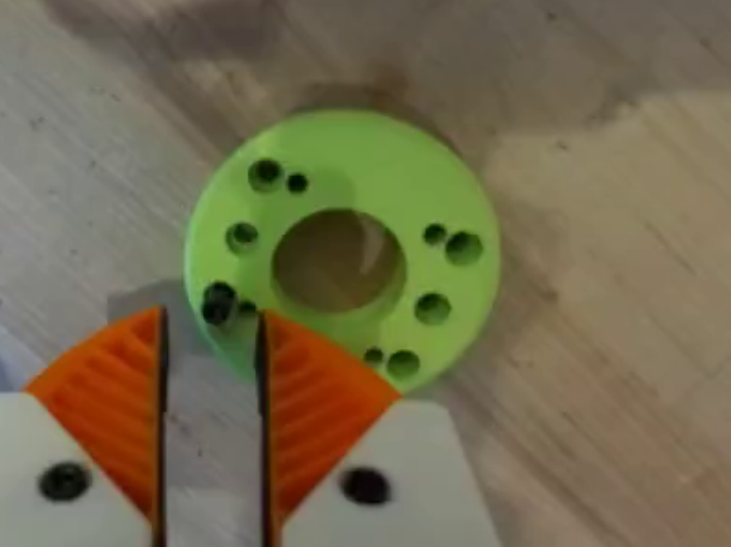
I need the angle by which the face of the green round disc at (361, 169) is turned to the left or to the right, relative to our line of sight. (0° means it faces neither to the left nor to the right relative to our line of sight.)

5 degrees to the right

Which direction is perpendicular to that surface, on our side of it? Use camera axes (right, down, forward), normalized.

(0.09, 0.28, -0.96)

